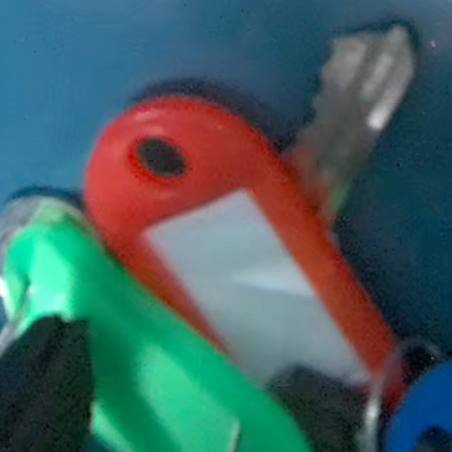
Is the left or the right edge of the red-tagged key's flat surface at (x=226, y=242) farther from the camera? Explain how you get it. Normal (right, down, forward): x=-0.31, y=0.59, z=-0.74
Result: the left edge
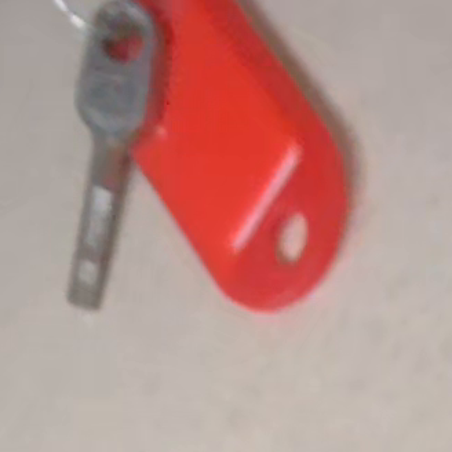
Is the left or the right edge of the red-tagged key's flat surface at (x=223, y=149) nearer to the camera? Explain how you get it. Normal (right, down, forward): x=-0.65, y=-0.29, z=-0.70
Result: the right edge
